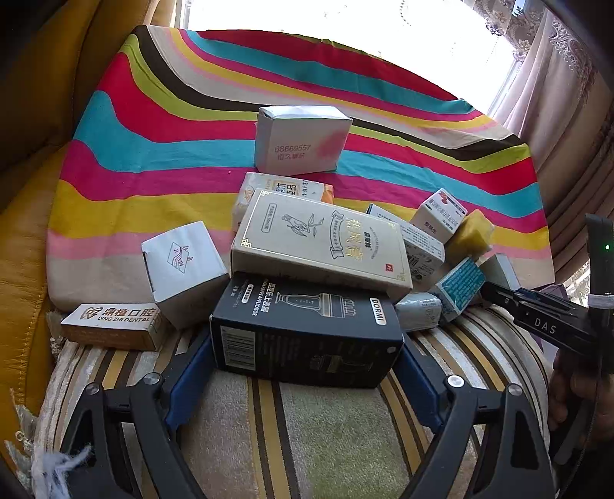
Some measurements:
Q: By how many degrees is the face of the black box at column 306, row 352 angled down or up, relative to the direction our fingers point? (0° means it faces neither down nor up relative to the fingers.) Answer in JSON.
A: {"direction": "down", "degrees": 12}
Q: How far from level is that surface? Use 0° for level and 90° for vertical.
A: 62 deg
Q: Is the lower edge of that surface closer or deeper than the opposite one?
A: Deeper
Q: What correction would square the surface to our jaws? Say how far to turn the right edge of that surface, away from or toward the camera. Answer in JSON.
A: {"turn": "away", "degrees": 3}
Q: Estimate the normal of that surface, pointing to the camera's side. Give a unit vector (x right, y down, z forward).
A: (-0.03, 0.39, -0.92)
